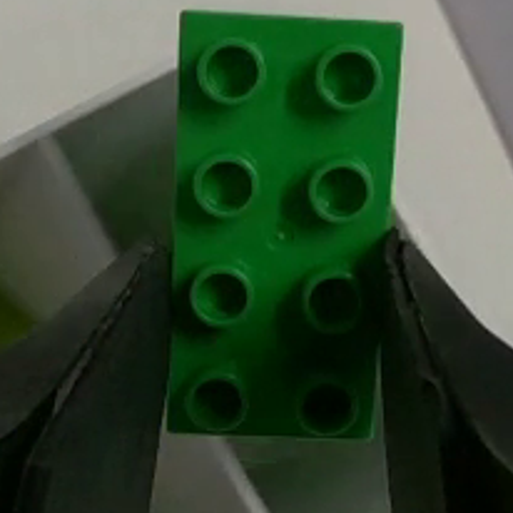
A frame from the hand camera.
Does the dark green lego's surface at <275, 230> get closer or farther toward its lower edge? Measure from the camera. farther
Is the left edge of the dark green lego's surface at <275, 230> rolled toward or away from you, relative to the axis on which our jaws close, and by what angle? toward by 3°
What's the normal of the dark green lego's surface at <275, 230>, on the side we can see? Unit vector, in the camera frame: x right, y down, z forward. [-0.02, 0.17, -0.98]
